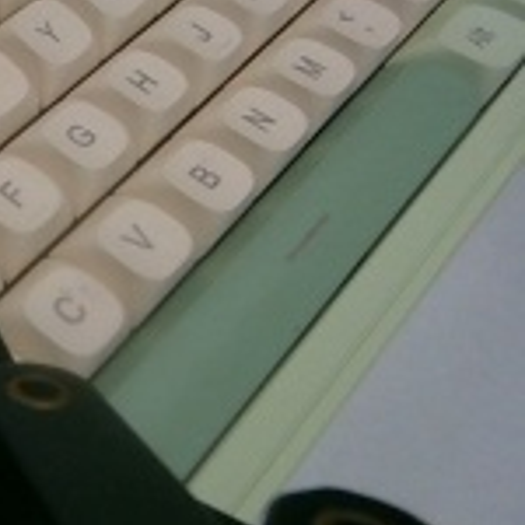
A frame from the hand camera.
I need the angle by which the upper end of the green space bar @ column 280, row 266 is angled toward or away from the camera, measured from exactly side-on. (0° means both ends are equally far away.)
away from the camera by 46 deg
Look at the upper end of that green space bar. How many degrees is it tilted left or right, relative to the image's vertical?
right by 40 deg
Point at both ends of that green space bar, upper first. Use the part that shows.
column 455, row 58 and column 134, row 441
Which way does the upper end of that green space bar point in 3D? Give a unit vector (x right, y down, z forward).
(0.44, -0.60, 0.67)
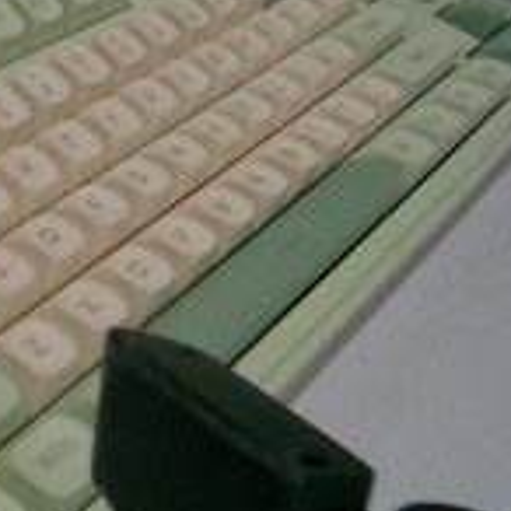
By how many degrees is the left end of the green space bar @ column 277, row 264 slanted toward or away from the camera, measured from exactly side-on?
toward the camera by 57 deg
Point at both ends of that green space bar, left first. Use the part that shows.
column 178, row 355 and column 392, row 160
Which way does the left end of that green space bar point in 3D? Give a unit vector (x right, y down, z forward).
(-0.41, 0.41, -0.82)
